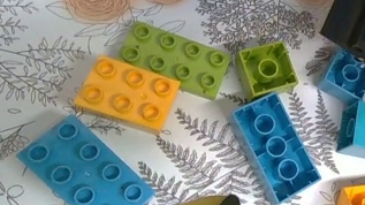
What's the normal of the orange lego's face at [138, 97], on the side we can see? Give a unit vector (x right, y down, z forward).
(0.05, -0.25, -0.97)

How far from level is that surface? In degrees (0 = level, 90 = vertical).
1 deg

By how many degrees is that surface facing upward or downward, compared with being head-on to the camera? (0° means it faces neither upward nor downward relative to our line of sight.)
Upward by 15 deg

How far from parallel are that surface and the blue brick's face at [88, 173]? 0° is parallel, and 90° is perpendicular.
0 deg

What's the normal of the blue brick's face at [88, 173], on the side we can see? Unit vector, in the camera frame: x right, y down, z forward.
(0.06, -0.25, -0.97)

